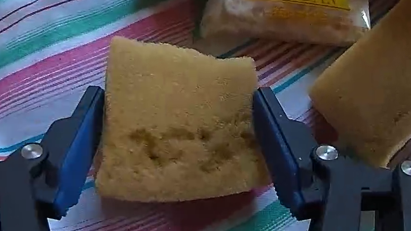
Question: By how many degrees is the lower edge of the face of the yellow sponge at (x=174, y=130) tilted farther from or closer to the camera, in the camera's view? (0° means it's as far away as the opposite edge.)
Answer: closer by 2°

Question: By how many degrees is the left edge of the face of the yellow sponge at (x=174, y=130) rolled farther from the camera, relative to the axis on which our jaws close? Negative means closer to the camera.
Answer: -6

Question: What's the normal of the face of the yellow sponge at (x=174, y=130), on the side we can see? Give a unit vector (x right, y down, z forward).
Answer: x=0.20, y=-0.08, z=-0.98

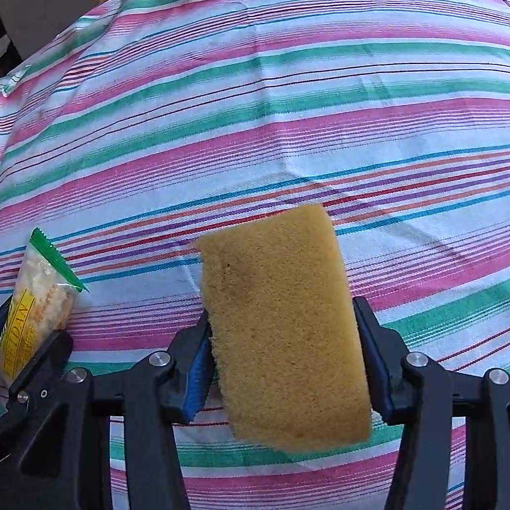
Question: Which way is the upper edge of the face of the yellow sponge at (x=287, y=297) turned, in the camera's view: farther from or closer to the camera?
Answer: farther

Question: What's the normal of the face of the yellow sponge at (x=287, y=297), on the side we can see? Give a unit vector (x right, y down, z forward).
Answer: x=-0.27, y=-0.31, z=-0.91

